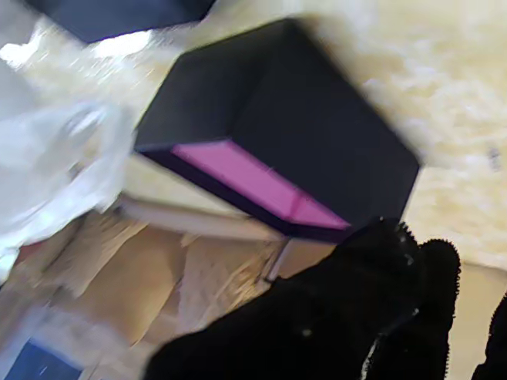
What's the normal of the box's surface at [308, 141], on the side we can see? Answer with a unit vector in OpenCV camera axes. x=0.52, y=0.00, z=-0.85
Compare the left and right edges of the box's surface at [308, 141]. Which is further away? Right
